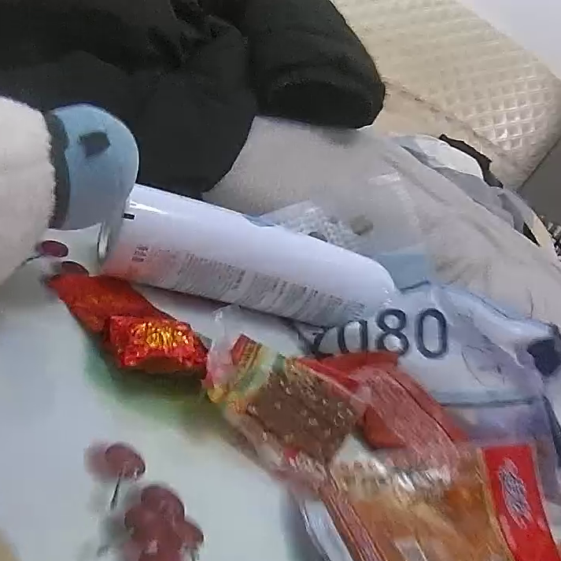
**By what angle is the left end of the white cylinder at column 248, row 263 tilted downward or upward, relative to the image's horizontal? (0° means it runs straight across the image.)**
16° up

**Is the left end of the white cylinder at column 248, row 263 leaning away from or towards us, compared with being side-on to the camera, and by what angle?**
25° towards

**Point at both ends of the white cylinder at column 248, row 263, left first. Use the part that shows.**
column 101, row 227 and column 392, row 308

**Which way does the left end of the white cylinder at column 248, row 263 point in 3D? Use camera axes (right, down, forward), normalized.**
[-0.86, -0.25, -0.44]

